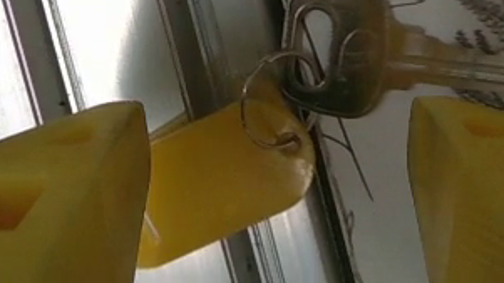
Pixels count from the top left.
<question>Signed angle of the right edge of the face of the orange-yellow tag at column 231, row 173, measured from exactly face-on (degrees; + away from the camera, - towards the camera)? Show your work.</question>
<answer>Normal (right, down, forward): x=-0.08, y=0.26, z=-0.96
Result: -6</answer>
